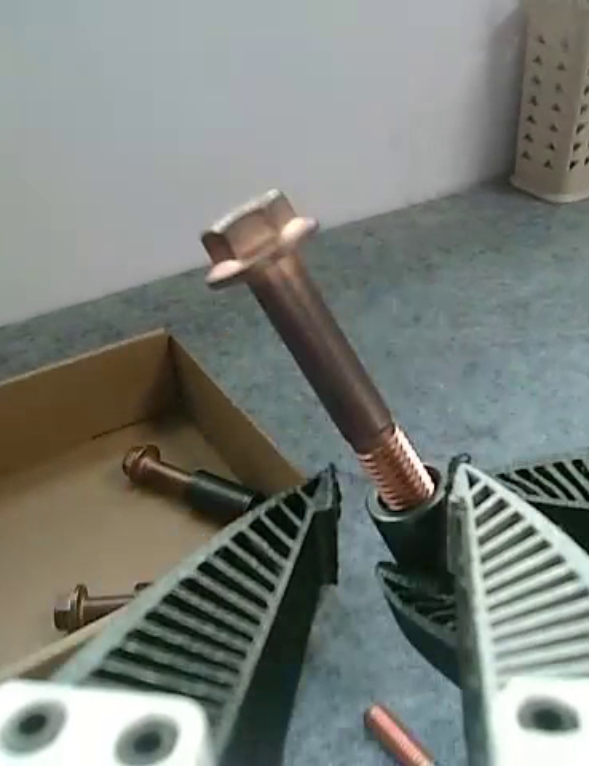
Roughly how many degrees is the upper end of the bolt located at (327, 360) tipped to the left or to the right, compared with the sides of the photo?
31° to the left
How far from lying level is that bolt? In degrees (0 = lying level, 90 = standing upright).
65°
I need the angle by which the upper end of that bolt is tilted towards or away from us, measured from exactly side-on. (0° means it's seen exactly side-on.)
40° towards us
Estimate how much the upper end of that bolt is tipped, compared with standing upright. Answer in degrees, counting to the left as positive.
25
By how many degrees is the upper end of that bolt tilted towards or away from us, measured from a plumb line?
7° towards us
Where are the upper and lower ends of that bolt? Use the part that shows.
(236, 208) and (416, 507)
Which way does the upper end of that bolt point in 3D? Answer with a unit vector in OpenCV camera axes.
[-0.44, -0.66, -0.61]
